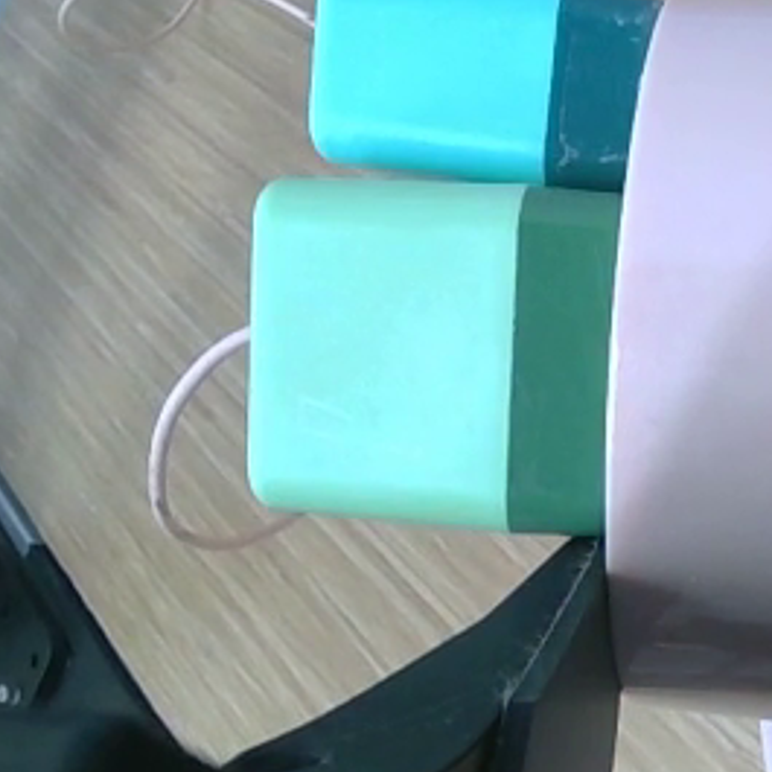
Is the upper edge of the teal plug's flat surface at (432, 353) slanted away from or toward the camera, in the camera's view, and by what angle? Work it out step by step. Normal (right, down, forward): (-0.38, 0.04, -0.92)
Result: 1 deg toward the camera
